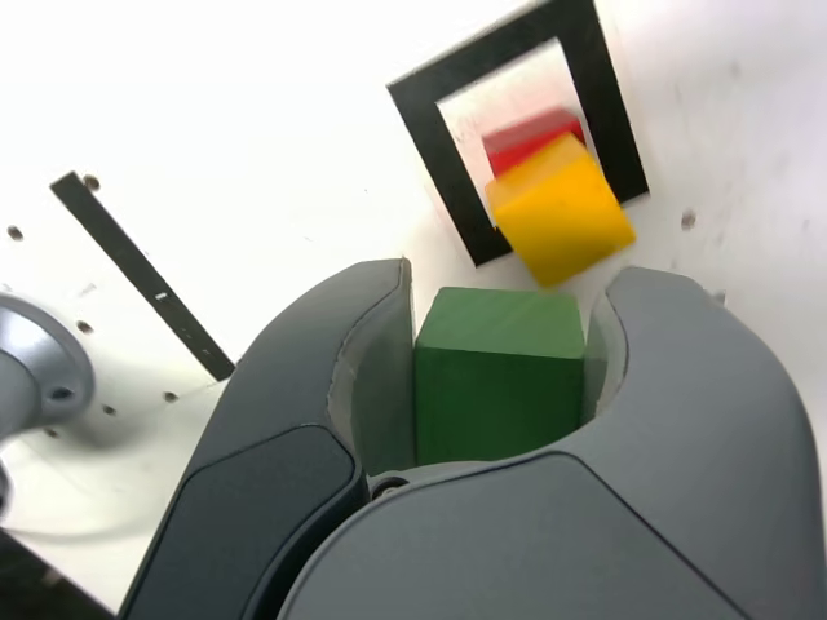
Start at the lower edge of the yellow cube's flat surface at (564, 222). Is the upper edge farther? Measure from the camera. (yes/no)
No.

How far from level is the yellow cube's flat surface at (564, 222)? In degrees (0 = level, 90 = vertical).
5 degrees.

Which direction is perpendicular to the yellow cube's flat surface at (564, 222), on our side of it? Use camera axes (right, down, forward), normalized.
(-0.14, 0.45, -0.88)

